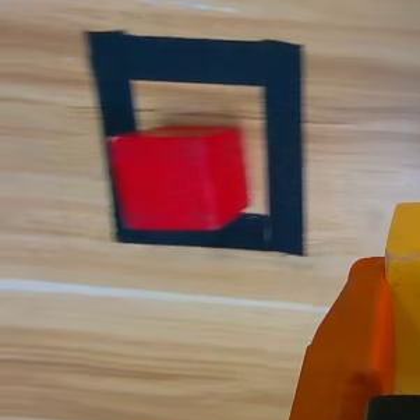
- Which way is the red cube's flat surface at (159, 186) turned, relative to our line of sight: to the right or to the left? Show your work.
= Normal (right, down, forward): (-0.41, 0.28, -0.87)
Result: left
